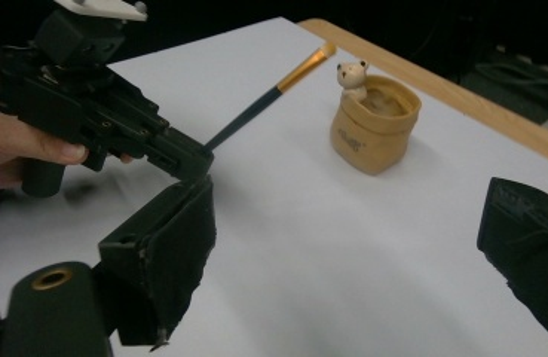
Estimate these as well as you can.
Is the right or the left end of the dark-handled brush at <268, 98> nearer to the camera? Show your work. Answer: Ends: right <334, 44>; left <205, 150>
Axis, left to right (right, down, forward): (0.73, -0.51, -0.45)
Result: Right
